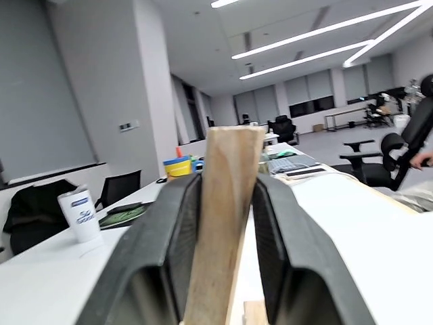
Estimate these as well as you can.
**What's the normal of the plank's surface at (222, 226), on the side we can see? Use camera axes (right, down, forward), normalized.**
[-0.07, 0.13, -0.99]

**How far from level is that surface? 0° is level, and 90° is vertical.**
89 degrees

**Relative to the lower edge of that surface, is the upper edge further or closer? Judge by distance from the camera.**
Closer

